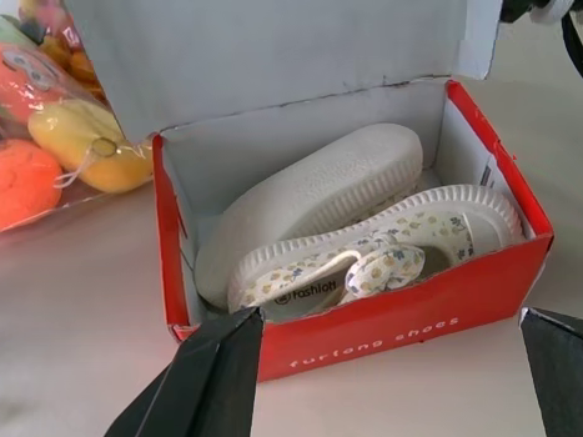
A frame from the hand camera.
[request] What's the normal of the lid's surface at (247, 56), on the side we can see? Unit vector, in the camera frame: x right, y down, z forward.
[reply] (0.18, 0.60, -0.78)
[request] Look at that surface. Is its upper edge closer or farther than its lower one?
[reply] closer
